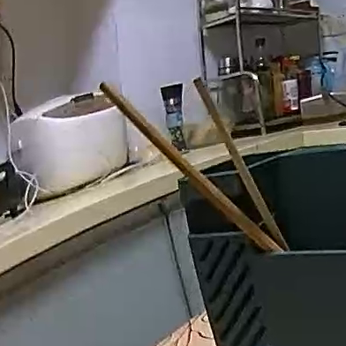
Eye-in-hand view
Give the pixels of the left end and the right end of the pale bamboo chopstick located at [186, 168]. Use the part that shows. [102, 82] and [276, 253]
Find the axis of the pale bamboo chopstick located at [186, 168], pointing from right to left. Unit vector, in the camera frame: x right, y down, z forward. x=-0.73, y=-0.67, z=0.11
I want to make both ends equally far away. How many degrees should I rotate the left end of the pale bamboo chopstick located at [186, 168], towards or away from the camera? turn it towards the camera by 6 degrees
